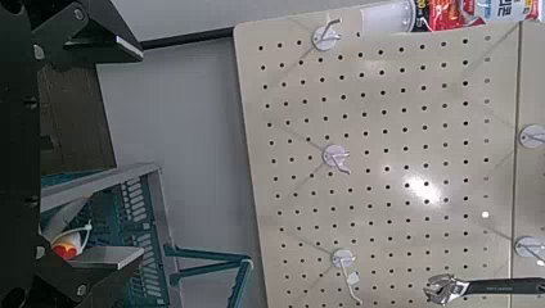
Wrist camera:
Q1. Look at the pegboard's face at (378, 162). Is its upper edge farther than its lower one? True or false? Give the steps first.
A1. Normal (right, down, forward): x=-0.10, y=0.15, z=-0.98
Result: false

